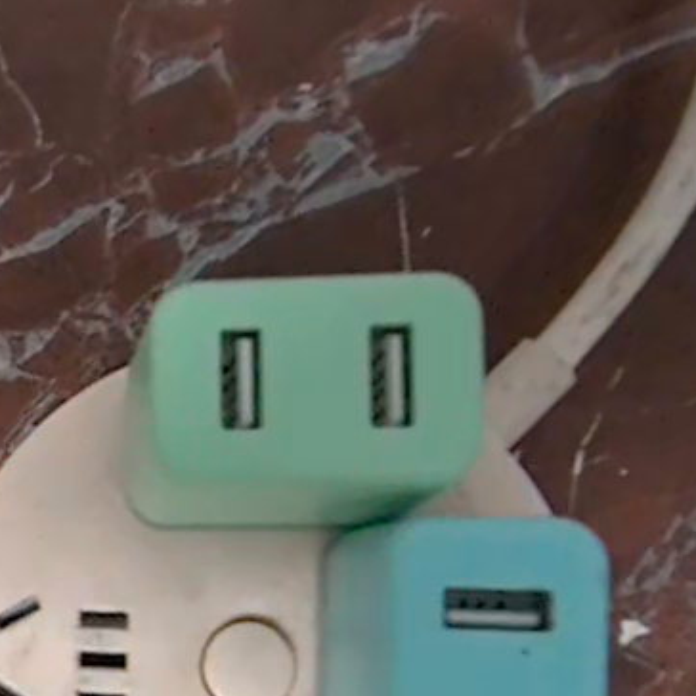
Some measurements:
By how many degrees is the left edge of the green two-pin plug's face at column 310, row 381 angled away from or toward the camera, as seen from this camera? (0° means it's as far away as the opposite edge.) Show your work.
Normal (right, down, forward): x=0.20, y=-0.21, z=-0.96
Result: Toward the camera by 10°.

